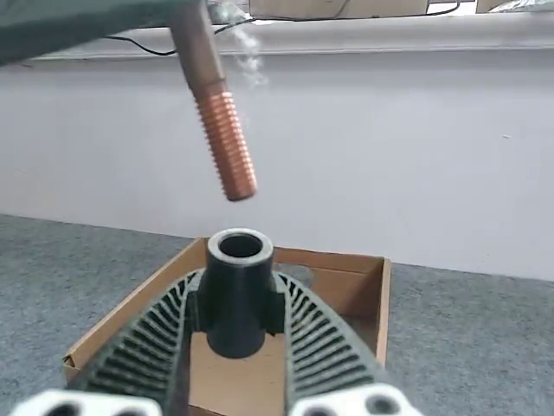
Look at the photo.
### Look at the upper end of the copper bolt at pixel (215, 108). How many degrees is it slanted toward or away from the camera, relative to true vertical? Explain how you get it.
Ends: upper (183, 2); lower (242, 199)
Axis, lower to upper (right, down, forward): [-0.25, -0.91, -0.32]
Up: [-0.01, -0.94, -0.34]
Result: 3 deg away from the camera.

